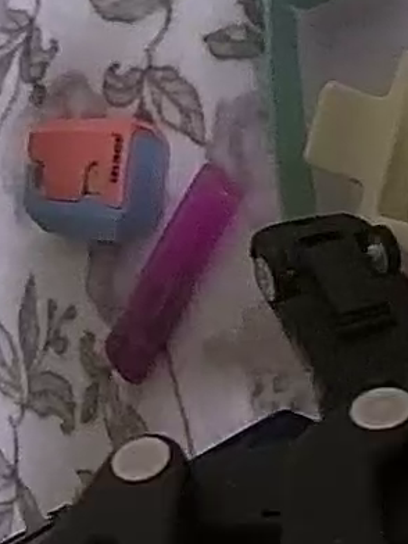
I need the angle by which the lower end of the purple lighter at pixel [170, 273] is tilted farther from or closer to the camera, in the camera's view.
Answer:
Farther by 25 degrees.
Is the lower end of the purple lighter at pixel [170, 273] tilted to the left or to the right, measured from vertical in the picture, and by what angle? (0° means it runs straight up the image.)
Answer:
Left by 27 degrees.
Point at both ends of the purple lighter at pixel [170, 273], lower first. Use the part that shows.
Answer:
[120, 375] and [224, 172]
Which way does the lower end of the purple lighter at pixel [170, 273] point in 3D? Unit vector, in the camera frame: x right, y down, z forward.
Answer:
[-0.47, 0.79, 0.39]
